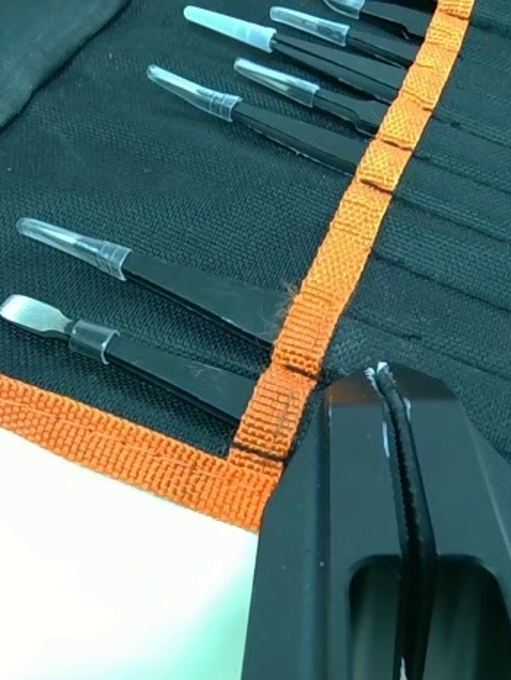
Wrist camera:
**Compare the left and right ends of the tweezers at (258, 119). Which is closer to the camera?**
the right end

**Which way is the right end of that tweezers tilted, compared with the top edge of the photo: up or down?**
down

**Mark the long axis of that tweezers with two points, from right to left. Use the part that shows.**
(360, 161) and (146, 74)

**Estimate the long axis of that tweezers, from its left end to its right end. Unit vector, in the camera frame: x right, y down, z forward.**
x=0.86, y=0.43, z=-0.28

